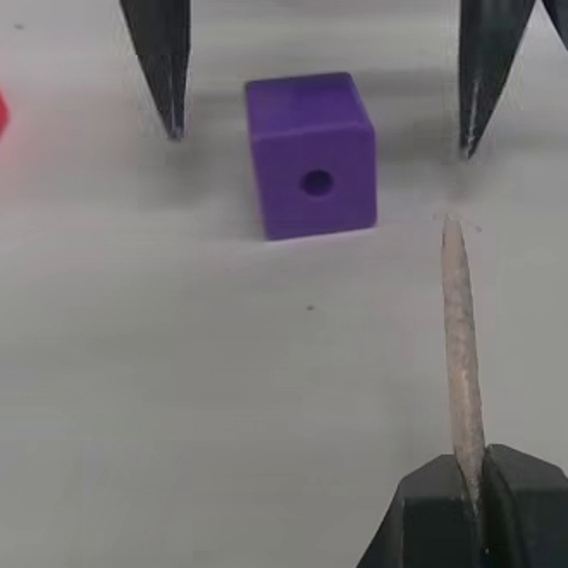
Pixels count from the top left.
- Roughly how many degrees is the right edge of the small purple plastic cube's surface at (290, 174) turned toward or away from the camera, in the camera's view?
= away by 4 deg
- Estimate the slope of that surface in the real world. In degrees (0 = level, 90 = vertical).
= 85 deg
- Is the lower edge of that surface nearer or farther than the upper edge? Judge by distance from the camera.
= farther
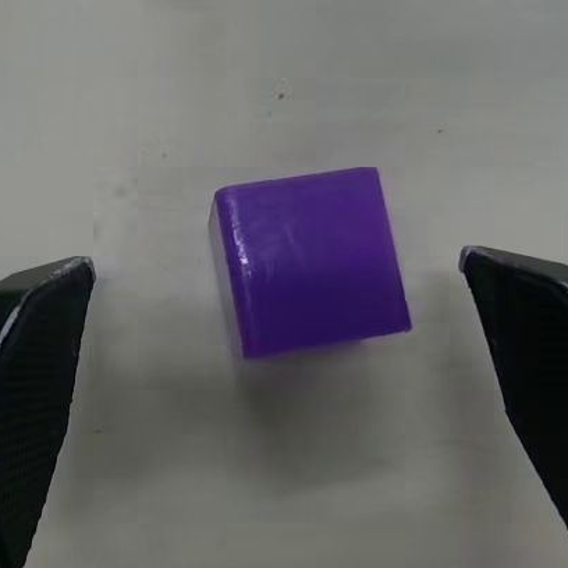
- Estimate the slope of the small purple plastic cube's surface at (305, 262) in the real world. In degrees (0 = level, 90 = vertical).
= 3 deg
